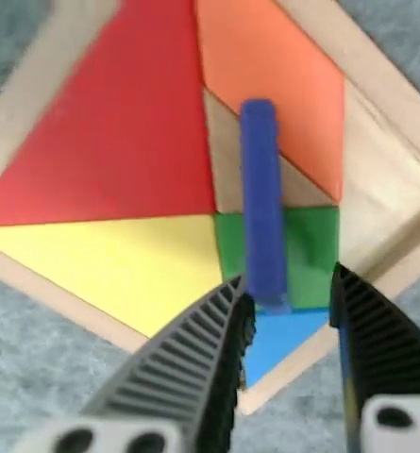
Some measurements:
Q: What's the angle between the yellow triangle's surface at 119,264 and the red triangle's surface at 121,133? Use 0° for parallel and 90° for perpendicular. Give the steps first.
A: Normal (right, down, forward): [-0.13, 0.46, -0.88]
Other normal: [-0.15, 0.45, -0.88]
Result: 1 degree.
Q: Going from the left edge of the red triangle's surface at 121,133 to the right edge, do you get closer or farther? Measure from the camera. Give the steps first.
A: Normal (right, down, forward): [-0.15, 0.45, -0.88]
Result: Closer.
